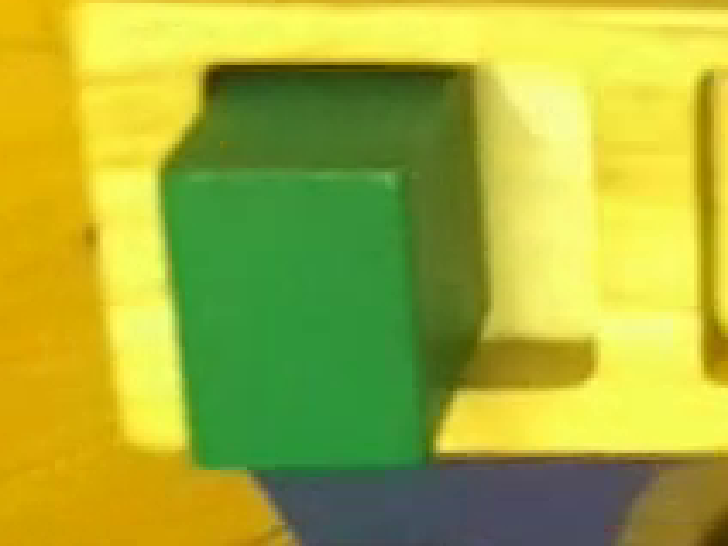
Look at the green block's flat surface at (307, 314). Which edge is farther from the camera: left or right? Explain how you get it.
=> Normal (right, down, forward): x=-0.18, y=0.47, z=-0.86
Result: The left edge
